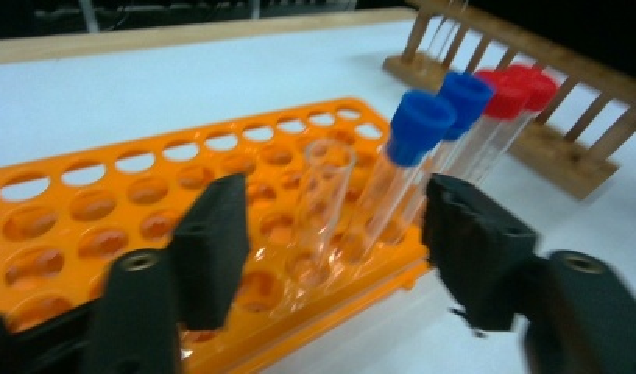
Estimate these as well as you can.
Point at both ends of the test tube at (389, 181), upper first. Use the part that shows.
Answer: (435, 95) and (345, 262)
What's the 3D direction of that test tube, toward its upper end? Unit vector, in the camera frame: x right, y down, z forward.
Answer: (0.20, -0.64, -0.74)
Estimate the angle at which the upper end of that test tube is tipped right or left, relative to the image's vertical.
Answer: 29° right
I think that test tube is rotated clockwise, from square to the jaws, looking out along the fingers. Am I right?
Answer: yep
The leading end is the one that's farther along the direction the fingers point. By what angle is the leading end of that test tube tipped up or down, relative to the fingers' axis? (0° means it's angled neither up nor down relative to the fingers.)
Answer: 58° down
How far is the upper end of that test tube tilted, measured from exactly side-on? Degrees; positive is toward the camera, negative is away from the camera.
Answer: 47
